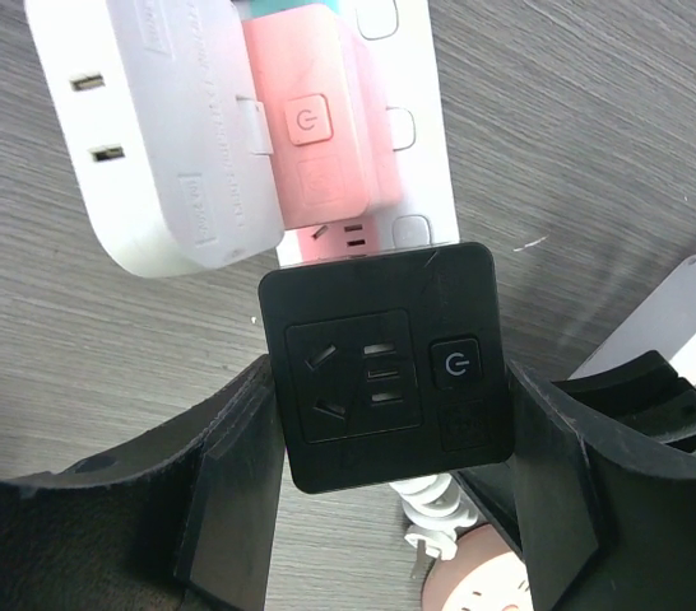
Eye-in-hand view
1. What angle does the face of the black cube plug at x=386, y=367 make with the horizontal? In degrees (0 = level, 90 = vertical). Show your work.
Normal (right, down, forward): [-0.06, 0.14, -0.99]
Up: [0.17, 0.24, -0.96]
Result: 15°
